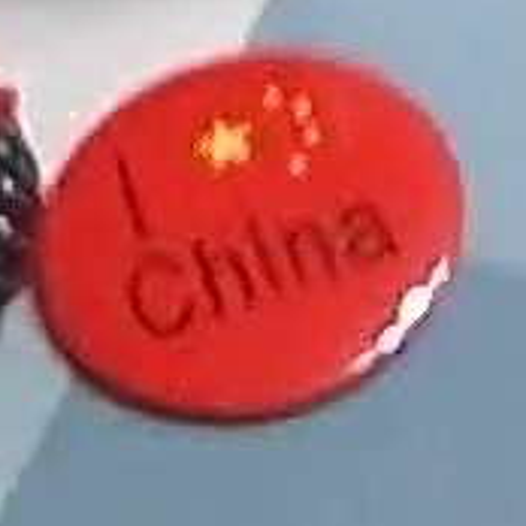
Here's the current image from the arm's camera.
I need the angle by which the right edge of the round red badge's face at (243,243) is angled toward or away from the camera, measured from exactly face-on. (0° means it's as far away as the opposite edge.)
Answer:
Toward by 14°.
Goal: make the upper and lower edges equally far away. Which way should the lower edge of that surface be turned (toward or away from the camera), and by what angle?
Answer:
Turn it away from the camera by 32°.
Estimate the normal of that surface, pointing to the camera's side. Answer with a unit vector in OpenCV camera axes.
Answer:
(-0.19, -0.51, -0.84)
